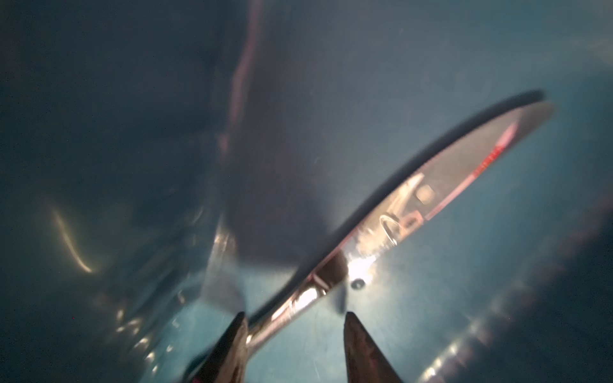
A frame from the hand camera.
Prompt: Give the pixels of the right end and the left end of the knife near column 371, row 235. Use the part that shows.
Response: column 539, row 90 and column 242, row 347

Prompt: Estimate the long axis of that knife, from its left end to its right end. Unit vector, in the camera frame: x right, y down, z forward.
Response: [0.70, -0.68, -0.22]

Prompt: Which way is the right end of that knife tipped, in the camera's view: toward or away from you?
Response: Toward

